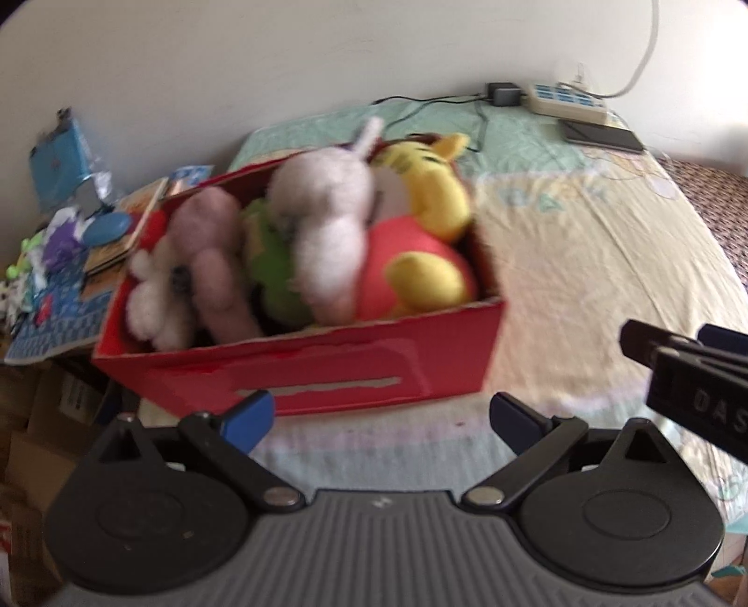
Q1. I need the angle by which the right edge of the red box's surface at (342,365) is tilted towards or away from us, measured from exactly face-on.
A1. Away by 5°.

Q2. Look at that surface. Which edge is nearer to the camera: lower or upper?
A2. Upper.

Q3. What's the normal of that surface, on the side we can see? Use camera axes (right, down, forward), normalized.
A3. (0.08, 0.80, -0.59)

